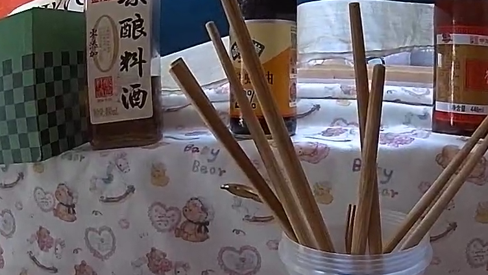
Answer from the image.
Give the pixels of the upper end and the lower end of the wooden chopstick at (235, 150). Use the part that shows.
(173, 61) and (299, 237)
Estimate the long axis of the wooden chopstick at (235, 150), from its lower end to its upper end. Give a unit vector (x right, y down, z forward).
(-0.57, -0.81, -0.14)
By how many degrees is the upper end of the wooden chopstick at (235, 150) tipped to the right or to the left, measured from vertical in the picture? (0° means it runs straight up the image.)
36° left
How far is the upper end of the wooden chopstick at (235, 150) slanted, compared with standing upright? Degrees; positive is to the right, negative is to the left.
-33
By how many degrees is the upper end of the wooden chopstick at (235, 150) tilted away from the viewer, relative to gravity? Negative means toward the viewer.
-2
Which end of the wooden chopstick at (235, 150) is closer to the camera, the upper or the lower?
upper
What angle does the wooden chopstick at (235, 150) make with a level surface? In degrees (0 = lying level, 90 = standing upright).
57°
